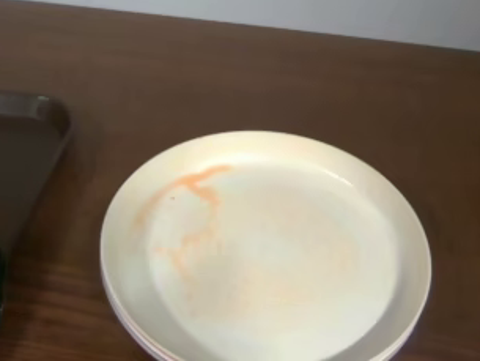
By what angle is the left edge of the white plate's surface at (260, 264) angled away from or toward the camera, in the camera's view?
7 degrees toward.

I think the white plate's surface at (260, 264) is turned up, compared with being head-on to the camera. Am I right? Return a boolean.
True

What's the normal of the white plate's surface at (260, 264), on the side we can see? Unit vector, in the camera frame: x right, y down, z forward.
(0.06, -0.74, -0.67)

